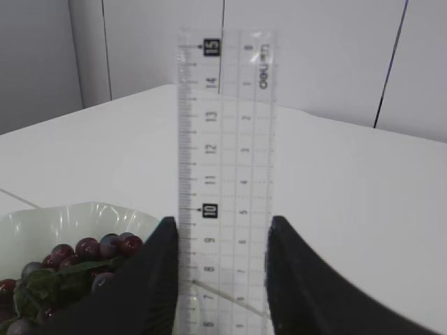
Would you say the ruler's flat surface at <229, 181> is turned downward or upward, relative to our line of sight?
Down.
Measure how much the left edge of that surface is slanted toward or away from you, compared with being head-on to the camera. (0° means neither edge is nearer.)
Away by 1 degree.
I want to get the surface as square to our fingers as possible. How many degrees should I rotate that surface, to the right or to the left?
Turn it right by 4 degrees.
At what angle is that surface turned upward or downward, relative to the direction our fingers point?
Up by 15 degrees.
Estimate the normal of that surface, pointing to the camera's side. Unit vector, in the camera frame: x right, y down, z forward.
x=-0.04, y=0.20, z=-0.98
